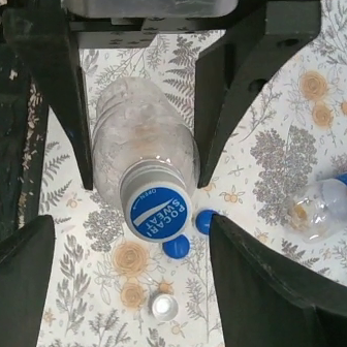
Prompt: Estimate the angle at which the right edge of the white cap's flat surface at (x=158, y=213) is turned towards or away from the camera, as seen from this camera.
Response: Away by 6°

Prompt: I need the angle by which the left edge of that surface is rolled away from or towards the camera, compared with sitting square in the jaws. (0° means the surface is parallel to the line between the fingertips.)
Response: Towards by 3°

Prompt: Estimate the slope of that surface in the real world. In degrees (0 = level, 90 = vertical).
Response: 25°

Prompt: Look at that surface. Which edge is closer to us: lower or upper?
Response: Upper

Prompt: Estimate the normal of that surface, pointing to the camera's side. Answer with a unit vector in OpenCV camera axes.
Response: [0.13, 0.32, -0.94]

